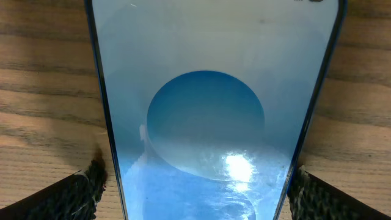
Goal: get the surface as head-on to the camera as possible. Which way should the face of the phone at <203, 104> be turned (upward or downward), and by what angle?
turn it 23° upward

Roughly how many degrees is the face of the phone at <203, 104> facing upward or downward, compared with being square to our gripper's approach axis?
2° upward

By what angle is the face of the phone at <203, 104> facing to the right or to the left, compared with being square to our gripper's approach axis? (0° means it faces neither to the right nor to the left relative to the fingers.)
1° to the left

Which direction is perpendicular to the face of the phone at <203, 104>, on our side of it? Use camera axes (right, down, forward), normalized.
(-0.03, 0.41, -0.91)

